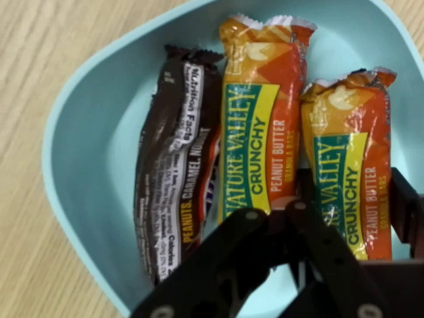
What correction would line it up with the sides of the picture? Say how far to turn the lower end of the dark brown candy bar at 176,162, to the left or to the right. turn it 9 deg to the right
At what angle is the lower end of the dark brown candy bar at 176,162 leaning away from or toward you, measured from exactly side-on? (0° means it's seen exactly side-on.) 13 deg away from me
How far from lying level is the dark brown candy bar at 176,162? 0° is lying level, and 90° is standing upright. 2 deg
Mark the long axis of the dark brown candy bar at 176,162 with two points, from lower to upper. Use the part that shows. 156,285 and 194,46
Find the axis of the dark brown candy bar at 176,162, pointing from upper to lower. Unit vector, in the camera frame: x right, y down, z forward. x=-0.16, y=0.97, z=0.17
